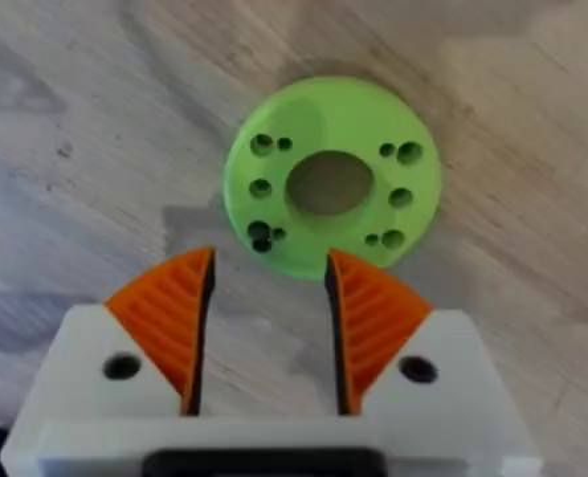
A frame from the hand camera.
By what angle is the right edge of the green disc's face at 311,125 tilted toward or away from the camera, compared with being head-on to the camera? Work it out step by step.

Normal (right, down, forward): (-0.04, 0.45, -0.89)
Result: 0°.

